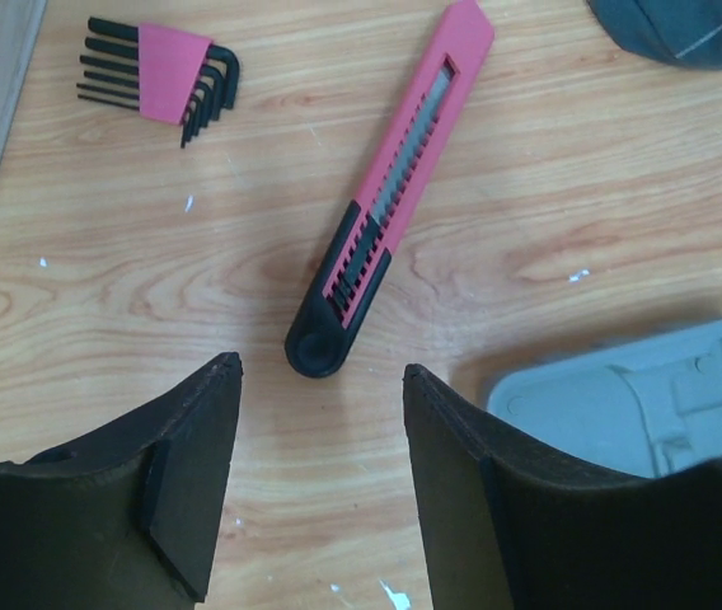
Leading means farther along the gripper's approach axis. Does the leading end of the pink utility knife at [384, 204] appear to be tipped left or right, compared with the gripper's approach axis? Right
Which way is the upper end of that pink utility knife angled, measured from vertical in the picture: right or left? Right
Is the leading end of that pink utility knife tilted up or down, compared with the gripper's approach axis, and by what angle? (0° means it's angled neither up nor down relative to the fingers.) Up by 38°
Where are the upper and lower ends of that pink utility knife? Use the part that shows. [481, 3] and [301, 373]
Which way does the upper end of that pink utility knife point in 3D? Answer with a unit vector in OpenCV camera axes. (0.43, -0.90, 0.07)
